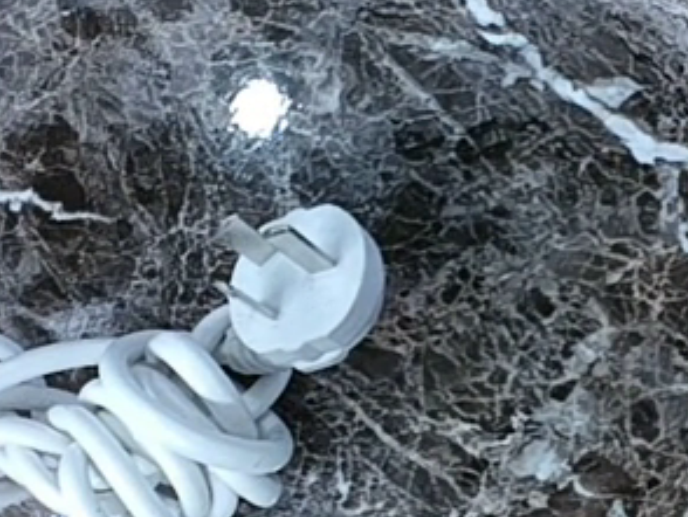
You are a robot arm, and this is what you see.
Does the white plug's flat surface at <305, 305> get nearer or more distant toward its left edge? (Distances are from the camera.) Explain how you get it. Normal (right, down, forward): [-0.49, -0.38, -0.78]
Result: More distant.
